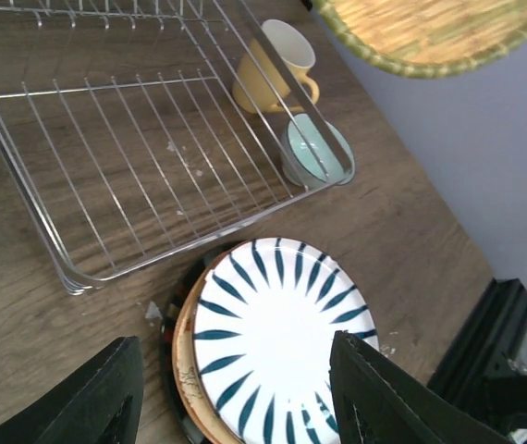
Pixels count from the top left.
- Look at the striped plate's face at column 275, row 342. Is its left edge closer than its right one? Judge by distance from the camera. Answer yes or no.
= Yes
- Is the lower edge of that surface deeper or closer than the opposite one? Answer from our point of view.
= Closer
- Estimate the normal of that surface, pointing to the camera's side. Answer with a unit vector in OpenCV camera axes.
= x=0.48, y=-0.40, z=-0.78
